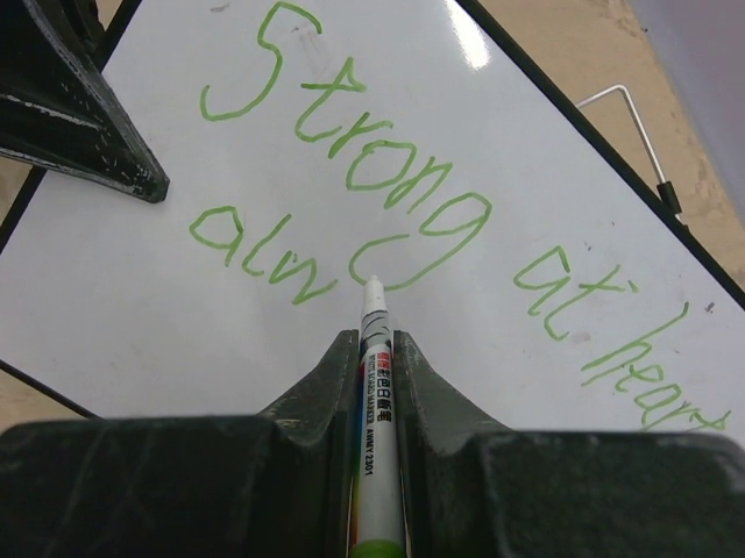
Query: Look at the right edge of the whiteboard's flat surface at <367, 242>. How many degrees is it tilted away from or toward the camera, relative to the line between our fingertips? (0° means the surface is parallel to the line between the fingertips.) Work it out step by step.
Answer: Normal (right, down, forward): x=-0.04, y=0.36, z=-0.93
Line between the fingertips: x=1.00, y=0.00, z=-0.02
Result: 1 degree toward
